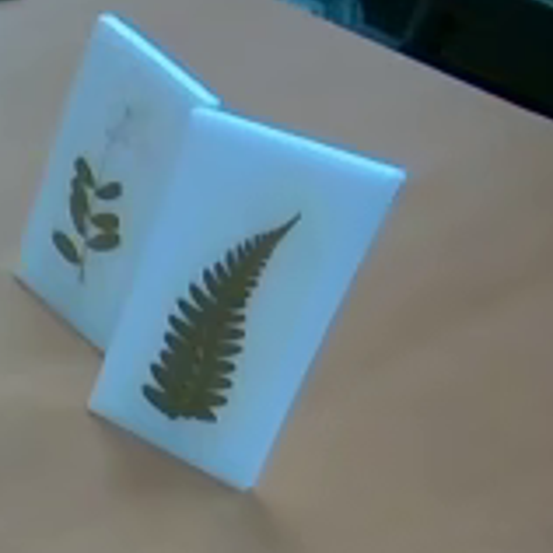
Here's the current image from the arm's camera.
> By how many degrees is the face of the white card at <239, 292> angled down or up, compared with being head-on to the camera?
18° down
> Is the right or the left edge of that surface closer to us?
Right
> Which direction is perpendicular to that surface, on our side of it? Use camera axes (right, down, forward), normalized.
[-0.33, 0.27, -0.90]
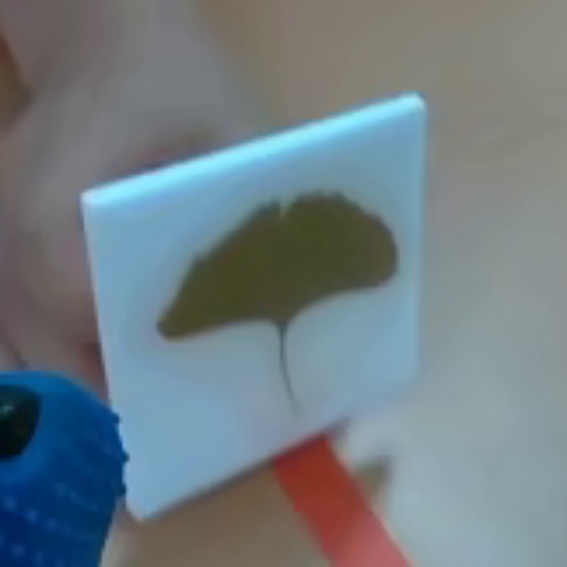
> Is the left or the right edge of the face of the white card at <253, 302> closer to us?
Left
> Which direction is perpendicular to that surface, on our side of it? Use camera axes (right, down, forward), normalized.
[0.51, 0.58, -0.63]
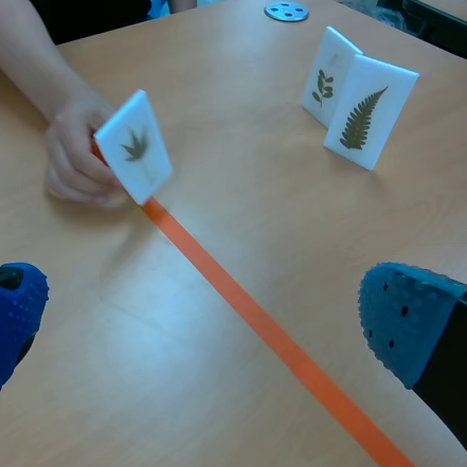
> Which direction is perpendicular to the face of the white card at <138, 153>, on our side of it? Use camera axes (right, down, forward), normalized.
[0.89, 0.27, -0.37]
